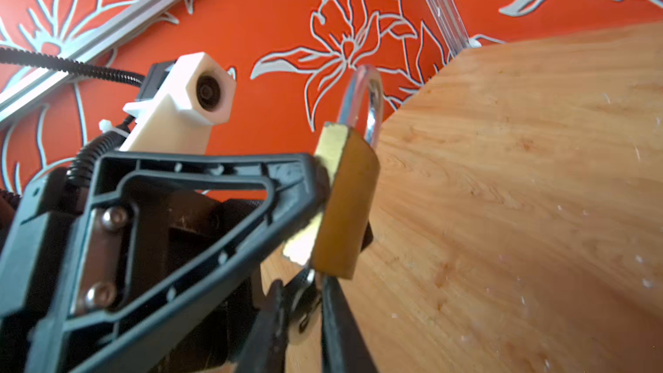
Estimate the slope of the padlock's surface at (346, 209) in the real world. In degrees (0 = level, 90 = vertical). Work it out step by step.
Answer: Normal (right, down, forward): (0.78, 0.17, -0.61)
Up: (-0.53, -0.71, -0.47)
Result: 76 degrees
